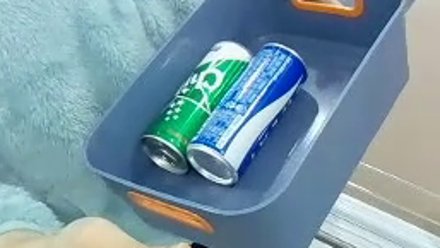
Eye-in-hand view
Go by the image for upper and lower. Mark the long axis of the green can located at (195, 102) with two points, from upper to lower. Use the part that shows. (239, 43) and (152, 162)
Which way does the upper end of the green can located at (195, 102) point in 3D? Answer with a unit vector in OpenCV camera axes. [0.51, -0.75, 0.43]
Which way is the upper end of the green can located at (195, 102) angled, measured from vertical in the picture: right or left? right
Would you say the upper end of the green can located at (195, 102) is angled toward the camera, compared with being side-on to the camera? no
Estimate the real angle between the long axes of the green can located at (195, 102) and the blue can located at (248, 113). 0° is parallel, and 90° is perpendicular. 0°
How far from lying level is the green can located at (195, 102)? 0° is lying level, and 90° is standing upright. 3°
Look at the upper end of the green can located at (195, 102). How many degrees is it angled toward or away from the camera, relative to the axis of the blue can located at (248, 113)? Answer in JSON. {"direction": "none", "degrees": 0}
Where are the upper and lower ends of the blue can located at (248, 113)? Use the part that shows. (292, 50) and (205, 177)
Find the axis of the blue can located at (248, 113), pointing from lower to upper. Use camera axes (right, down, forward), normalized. [0.51, -0.75, 0.43]
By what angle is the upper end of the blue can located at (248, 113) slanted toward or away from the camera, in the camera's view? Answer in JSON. {"direction": "away", "degrees": 28}
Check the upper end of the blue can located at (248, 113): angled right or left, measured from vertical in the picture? right
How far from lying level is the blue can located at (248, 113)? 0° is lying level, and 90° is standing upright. 3°
